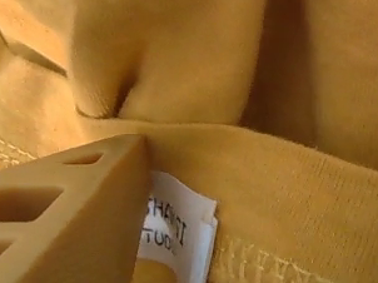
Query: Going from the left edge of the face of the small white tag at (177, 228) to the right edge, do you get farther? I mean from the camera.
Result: no
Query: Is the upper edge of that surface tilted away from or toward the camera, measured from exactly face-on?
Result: toward the camera
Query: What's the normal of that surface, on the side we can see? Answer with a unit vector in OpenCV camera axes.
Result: [-0.71, 0.22, -0.67]
